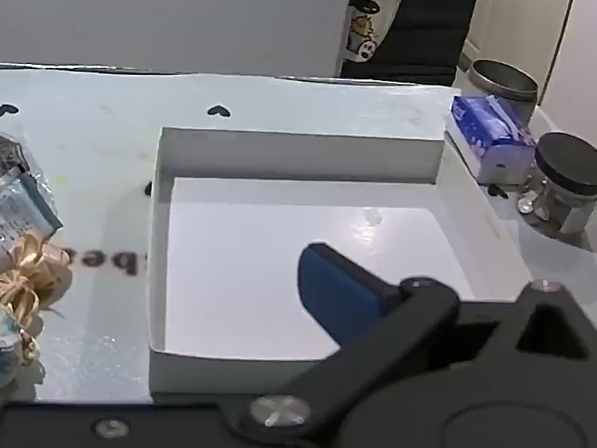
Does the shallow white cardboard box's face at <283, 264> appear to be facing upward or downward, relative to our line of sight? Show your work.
Normal (right, down, forward): [0.19, -0.74, -0.64]
Result: up
